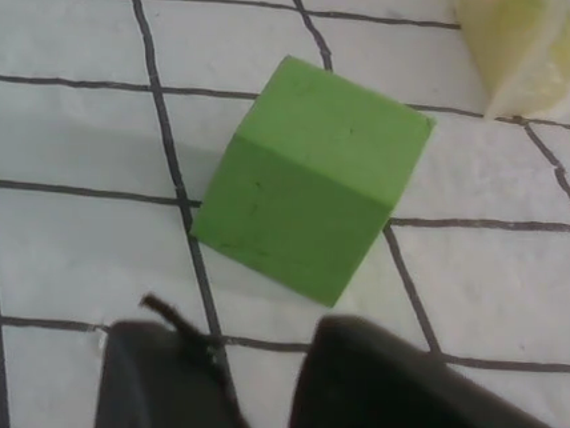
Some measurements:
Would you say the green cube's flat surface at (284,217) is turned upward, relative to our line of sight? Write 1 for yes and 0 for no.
0
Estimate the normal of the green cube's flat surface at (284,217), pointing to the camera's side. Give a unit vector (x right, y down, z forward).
(-0.29, 0.59, -0.75)
